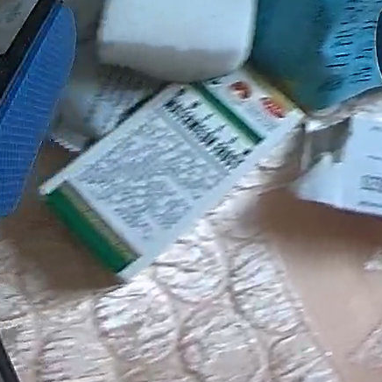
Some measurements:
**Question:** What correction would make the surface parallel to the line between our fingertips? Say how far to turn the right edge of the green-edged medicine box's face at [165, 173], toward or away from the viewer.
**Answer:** Turn it 8° toward the viewer

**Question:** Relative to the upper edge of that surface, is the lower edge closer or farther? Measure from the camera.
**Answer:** Closer

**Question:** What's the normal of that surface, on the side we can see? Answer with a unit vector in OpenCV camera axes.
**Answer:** x=0.09, y=-0.19, z=-0.98

